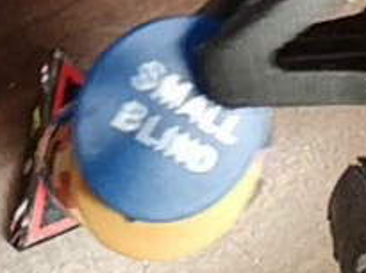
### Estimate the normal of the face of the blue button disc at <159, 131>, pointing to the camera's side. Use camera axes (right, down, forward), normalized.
x=0.44, y=0.26, z=-0.86

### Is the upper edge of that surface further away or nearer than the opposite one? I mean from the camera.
nearer

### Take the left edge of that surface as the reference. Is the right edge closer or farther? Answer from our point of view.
farther

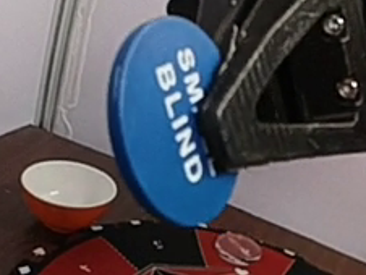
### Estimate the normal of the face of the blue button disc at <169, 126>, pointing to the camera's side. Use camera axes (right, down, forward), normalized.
x=0.77, y=-0.11, z=-0.63

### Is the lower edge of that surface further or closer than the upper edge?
closer

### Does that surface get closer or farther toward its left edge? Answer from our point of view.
closer

